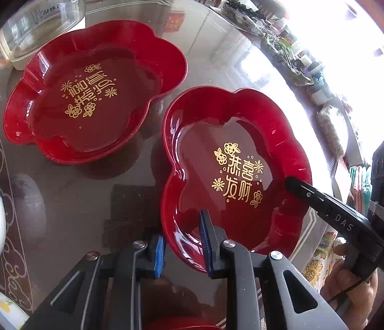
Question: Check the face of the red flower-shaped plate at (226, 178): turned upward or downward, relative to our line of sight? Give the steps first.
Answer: Normal (right, down, forward): (0.32, -0.22, -0.92)
Result: upward

